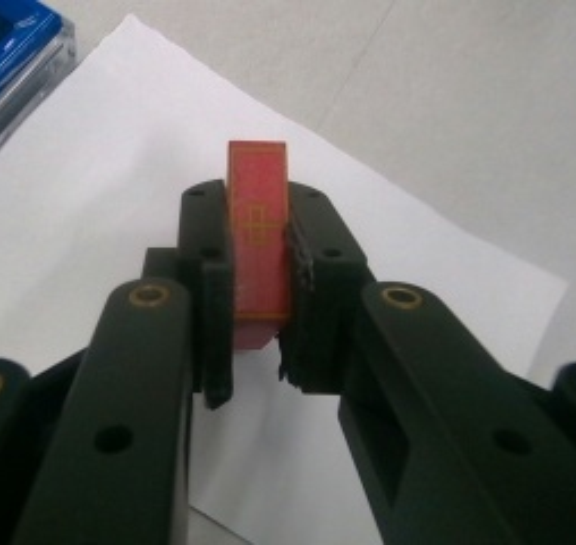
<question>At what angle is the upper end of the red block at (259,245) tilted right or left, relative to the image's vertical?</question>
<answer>left by 2°</answer>
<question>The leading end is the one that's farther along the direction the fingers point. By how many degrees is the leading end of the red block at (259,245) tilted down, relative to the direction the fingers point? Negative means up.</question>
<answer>-58</answer>
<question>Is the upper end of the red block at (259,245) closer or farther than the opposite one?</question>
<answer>farther</answer>
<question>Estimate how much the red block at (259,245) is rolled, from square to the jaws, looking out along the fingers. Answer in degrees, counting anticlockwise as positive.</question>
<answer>0</answer>
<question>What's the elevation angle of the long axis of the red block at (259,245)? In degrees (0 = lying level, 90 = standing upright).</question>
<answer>1°</answer>
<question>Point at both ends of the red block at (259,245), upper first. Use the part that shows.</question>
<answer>(256,140) and (262,348)</answer>
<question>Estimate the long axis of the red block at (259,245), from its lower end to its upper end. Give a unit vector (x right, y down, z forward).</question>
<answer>(-0.04, -0.97, 0.25)</answer>
